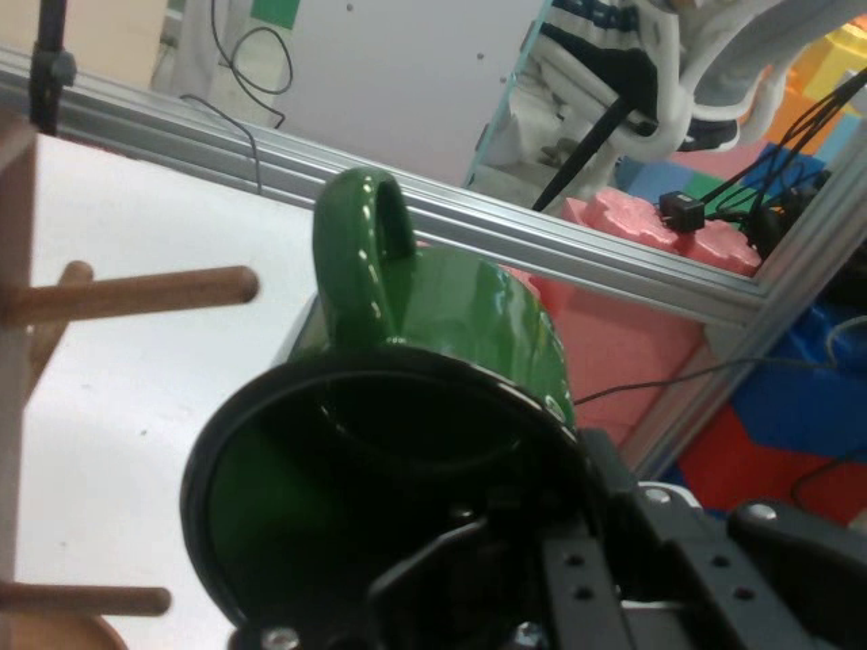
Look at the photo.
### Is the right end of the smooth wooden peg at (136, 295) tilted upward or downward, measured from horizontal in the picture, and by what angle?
7° upward

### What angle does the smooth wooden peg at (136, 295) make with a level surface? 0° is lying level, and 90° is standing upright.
33°

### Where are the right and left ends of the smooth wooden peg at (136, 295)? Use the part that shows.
(257, 280) and (1, 312)

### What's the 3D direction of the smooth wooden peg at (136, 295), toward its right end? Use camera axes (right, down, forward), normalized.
x=0.99, y=-0.12, z=-0.05

